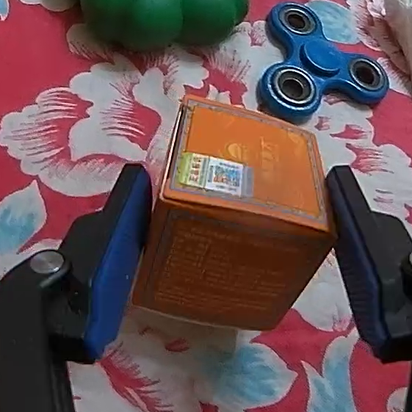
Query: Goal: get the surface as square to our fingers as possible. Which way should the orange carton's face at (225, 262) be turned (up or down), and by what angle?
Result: turn it 9° up
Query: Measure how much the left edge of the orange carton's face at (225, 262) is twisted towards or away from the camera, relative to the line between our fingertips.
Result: 0°
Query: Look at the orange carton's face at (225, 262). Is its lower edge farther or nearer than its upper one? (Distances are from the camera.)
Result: farther
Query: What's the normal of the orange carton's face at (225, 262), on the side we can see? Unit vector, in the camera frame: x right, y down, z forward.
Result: x=-0.05, y=0.67, z=-0.74
